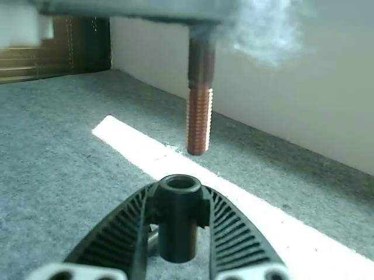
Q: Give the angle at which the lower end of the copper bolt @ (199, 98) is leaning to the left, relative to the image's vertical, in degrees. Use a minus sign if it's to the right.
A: 4
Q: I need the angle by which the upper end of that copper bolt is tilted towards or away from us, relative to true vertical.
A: 10° away.
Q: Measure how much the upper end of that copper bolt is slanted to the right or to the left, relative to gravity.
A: 4° left.
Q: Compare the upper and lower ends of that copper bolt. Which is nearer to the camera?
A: Upper.
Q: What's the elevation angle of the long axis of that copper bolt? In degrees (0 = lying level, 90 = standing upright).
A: 80°.
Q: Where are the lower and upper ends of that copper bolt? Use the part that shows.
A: (196, 155) and (204, 37)
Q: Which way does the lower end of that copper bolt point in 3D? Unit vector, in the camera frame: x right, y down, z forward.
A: x=-0.05, y=0.94, z=0.33
